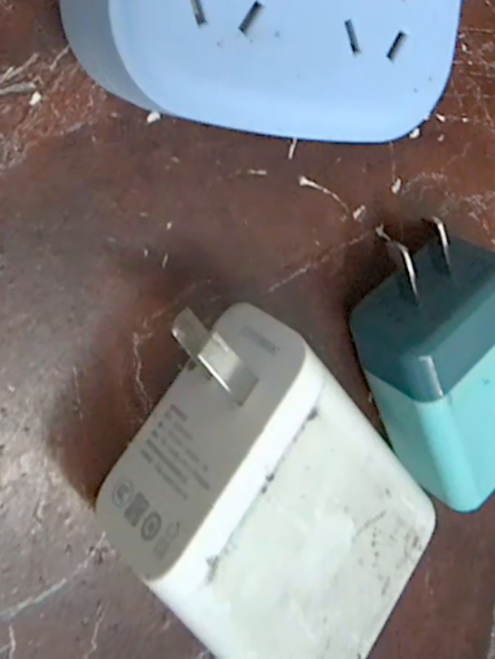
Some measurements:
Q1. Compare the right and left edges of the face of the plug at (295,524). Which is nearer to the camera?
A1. left

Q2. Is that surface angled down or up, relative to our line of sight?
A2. down

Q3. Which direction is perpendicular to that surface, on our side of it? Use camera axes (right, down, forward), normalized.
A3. (0.56, 0.31, -0.77)

